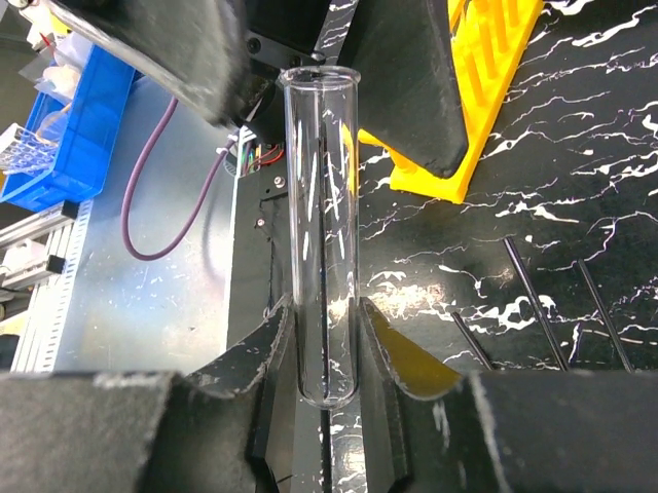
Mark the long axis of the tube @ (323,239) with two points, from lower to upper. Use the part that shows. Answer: (328,409) and (318,66)
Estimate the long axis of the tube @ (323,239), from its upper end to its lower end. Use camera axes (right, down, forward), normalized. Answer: [0.03, 0.97, 0.26]
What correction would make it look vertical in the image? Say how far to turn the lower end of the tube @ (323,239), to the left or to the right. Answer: Turn it left by 2°
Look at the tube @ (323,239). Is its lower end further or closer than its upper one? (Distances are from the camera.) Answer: Further
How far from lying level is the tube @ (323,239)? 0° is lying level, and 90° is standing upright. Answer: 34°
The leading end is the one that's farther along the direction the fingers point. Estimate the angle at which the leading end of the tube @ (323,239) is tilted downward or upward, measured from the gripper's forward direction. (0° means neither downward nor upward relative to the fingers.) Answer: Up by 56°
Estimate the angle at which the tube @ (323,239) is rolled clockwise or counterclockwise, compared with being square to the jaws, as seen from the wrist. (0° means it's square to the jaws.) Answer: CCW by 1°
